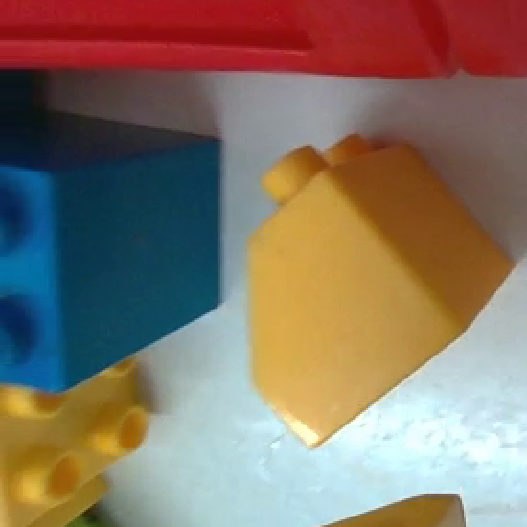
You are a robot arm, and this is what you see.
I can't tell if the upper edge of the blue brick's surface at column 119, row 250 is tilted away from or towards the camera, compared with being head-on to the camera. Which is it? Towards the camera.
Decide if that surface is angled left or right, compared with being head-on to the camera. Right.
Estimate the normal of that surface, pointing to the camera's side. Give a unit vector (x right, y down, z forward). (0.87, 0.17, -0.46)
